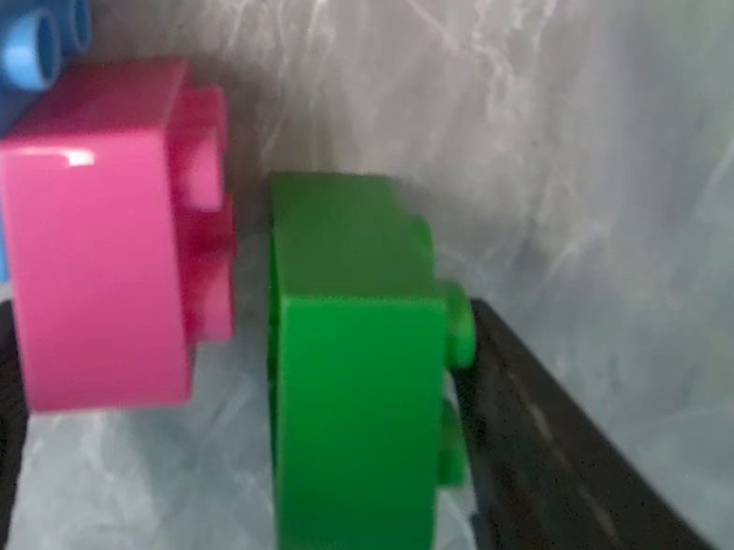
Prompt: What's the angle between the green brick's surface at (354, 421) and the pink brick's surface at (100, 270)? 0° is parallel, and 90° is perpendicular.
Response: 3°

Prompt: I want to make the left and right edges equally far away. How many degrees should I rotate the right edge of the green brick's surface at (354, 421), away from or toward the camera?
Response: turn it 8° toward the camera

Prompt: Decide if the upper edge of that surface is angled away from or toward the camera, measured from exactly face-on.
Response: toward

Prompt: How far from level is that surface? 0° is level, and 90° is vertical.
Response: 2°

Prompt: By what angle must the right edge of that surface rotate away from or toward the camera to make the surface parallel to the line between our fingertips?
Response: turn it 2° away from the camera

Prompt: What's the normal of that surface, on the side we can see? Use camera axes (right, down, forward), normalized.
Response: x=0.13, y=0.53, z=-0.84

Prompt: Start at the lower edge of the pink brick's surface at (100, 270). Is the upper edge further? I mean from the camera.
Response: no

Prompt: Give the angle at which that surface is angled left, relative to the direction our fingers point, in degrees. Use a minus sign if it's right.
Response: 0

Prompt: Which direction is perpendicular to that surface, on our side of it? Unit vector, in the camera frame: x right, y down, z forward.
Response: x=0.17, y=0.50, z=-0.85

